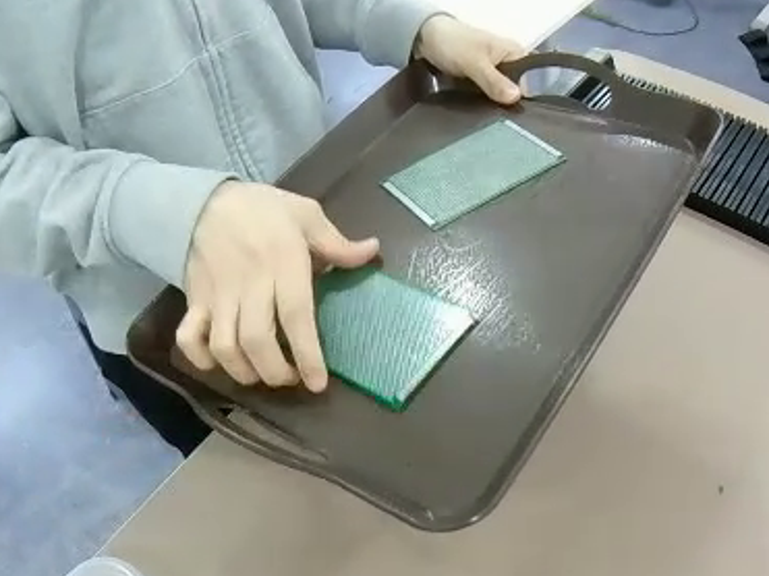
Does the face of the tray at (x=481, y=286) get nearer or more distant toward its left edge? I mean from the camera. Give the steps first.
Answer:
Normal (right, down, forward): x=-0.22, y=-0.68, z=-0.70
Result: more distant
